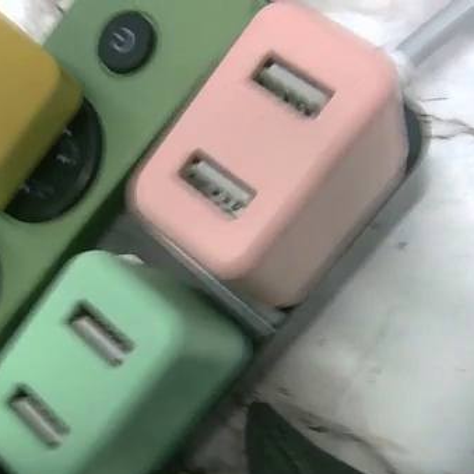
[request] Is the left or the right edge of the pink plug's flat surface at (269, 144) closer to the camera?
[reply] the right edge
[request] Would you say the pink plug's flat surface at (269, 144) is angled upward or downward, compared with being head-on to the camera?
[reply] upward
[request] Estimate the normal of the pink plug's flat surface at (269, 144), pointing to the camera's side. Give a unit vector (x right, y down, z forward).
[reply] x=-0.18, y=-0.25, z=-0.95
